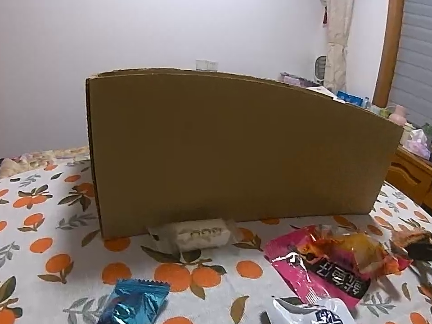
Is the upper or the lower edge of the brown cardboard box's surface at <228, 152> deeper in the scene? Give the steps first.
Normal (right, down, forward): x=0.35, y=0.40, z=-0.85
Result: lower
